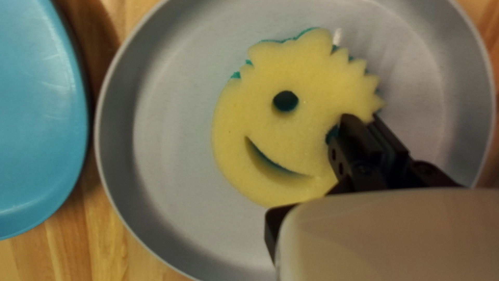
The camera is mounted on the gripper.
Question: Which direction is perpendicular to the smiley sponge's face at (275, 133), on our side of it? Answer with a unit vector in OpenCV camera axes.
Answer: x=-0.10, y=0.32, z=-0.94

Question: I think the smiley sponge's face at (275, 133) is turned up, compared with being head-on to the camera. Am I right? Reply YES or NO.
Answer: NO

